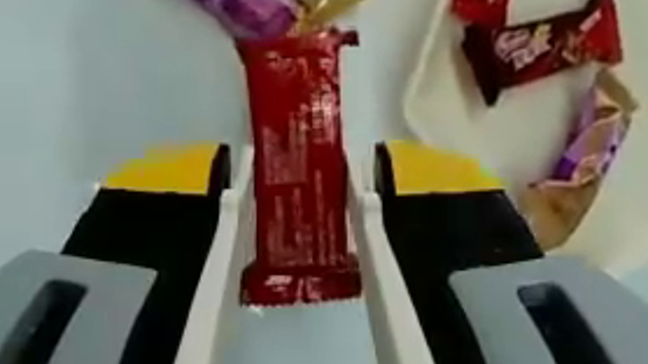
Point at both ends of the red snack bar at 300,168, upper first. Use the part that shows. 294,30 and 307,304
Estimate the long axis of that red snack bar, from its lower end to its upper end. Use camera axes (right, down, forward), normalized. (-0.06, -0.99, 0.13)
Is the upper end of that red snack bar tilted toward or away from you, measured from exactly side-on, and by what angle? Away by 10°
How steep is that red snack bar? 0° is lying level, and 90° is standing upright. 11°
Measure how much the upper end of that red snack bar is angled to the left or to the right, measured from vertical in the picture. Left by 3°
